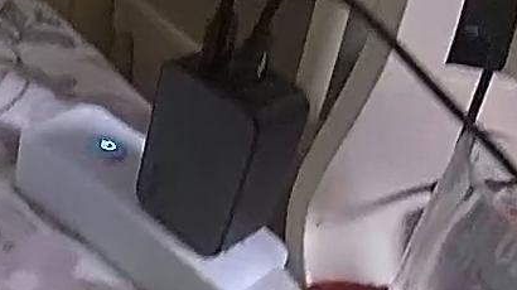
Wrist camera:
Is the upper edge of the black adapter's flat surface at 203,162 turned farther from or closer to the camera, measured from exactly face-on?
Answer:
Closer to the camera.
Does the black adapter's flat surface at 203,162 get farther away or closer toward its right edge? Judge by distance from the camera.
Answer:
Closer.
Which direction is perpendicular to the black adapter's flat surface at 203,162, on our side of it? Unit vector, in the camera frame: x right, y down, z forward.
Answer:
x=-0.51, y=0.32, z=-0.80
